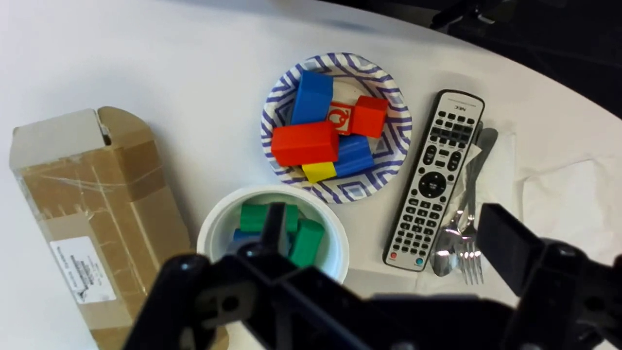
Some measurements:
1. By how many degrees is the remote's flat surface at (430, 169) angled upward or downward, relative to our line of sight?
12 degrees downward
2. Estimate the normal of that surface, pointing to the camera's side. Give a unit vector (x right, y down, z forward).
(-0.01, 0.21, -0.98)
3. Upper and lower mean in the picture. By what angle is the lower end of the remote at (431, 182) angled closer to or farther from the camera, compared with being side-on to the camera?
8 degrees farther from the camera
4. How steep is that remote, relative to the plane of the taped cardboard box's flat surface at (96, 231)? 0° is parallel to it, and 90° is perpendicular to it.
8 degrees
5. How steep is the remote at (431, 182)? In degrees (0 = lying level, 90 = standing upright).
2 degrees
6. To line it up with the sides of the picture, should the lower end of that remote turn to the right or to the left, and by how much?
Turn it 19 degrees to the right
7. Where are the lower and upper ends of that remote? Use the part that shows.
(401, 270) and (463, 91)
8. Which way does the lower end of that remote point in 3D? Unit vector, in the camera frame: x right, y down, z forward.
(-0.26, 0.94, 0.21)
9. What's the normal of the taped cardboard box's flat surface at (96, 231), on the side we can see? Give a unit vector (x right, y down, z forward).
(-0.15, 0.31, -0.94)
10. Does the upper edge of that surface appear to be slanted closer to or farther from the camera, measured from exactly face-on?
Closer to the camera
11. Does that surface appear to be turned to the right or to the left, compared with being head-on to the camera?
To the left
